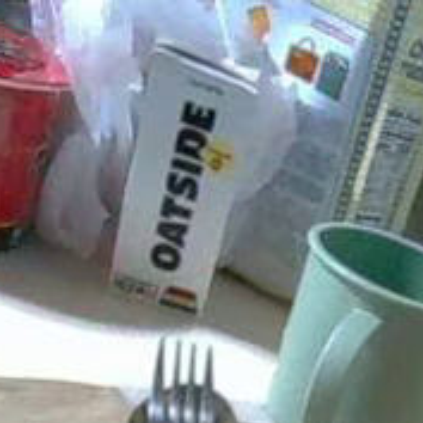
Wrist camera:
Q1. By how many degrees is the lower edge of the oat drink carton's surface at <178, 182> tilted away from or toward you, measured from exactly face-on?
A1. Away by 20°

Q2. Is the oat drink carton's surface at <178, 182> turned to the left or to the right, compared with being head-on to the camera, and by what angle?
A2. Left by 7°

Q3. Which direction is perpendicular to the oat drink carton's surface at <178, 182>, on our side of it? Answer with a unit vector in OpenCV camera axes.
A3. [-0.08, 0.36, -0.93]

